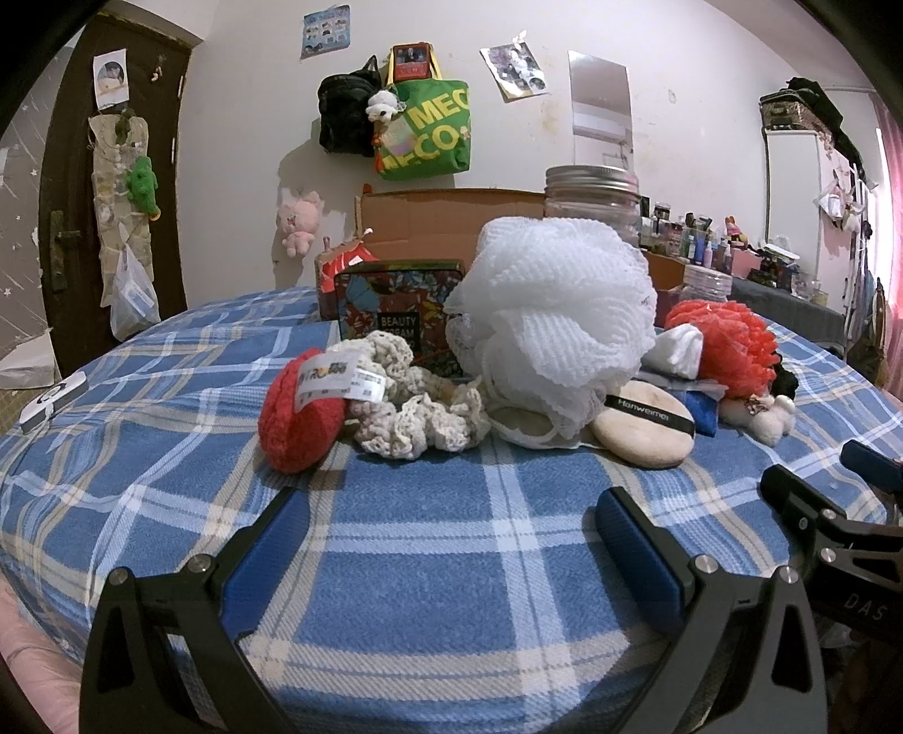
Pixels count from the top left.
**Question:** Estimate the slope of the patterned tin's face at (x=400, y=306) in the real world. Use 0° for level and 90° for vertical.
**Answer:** 89 degrees

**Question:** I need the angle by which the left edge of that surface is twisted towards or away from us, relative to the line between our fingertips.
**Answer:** away by 4 degrees

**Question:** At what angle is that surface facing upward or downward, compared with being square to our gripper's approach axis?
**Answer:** down by 13 degrees

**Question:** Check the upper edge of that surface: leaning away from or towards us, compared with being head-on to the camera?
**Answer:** towards

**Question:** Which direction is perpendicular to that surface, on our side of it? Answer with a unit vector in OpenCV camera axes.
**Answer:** x=-0.06, y=0.41, z=-0.91

